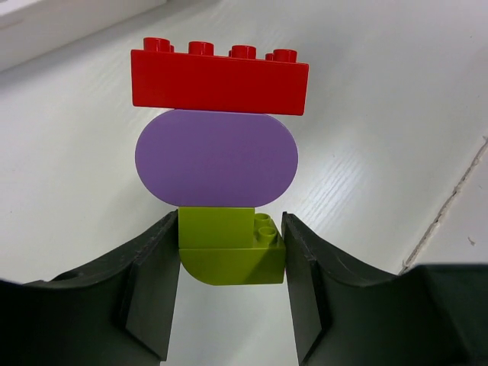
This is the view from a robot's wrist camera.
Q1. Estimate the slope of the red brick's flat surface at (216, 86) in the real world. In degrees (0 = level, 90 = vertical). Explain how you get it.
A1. Normal (right, down, forward): [0.12, 0.32, -0.94]
Up: [0.18, -0.05, -0.98]
Result: 21°

